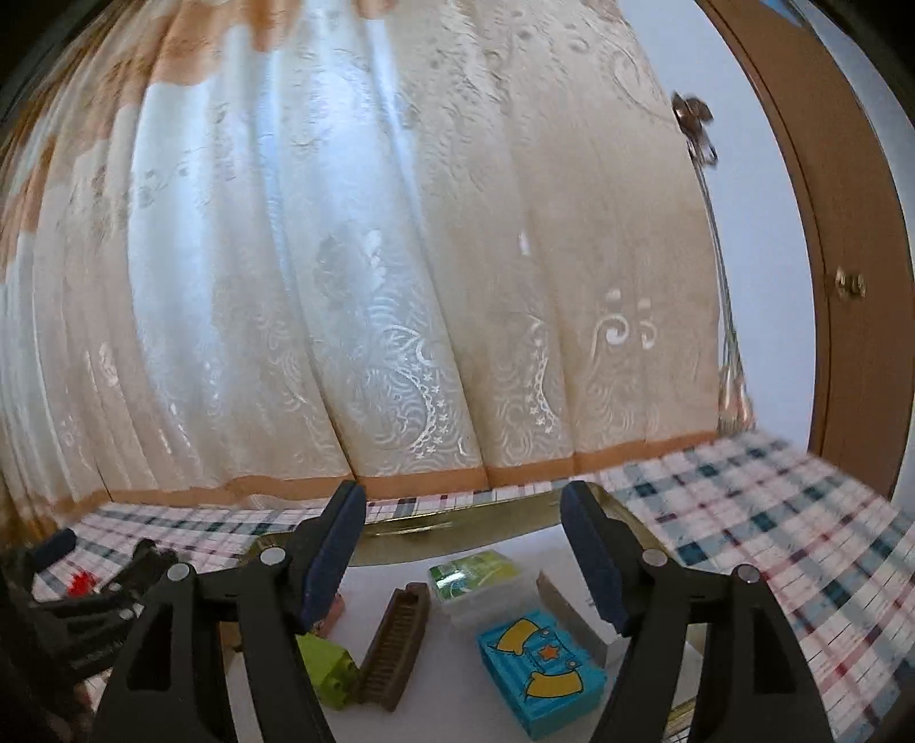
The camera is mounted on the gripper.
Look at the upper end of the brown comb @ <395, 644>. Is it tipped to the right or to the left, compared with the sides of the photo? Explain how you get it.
Ends: upper <417, 580>; lower <374, 707>
Result: To the right
